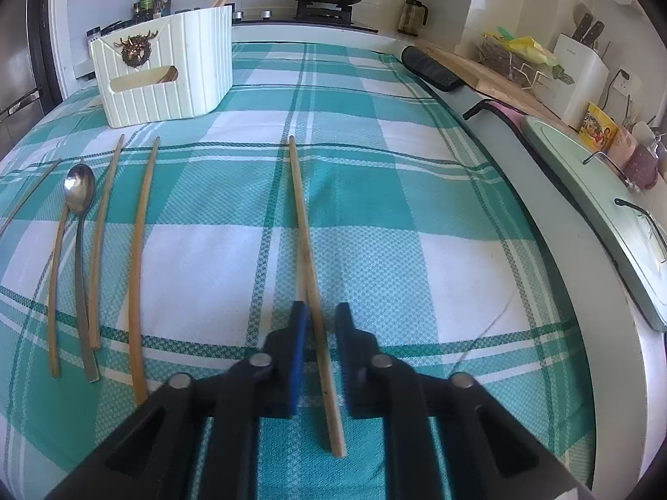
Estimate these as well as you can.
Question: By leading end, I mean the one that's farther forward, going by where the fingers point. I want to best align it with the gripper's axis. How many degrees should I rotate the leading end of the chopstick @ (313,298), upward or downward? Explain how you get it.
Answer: Ends: upper (291,135); lower (340,457)
Axis, lower to upper (right, down, forward): (-0.18, -0.81, 0.57)
Fingers: (-0.05, -0.29, 0.95)
Result: turn it downward by 37 deg

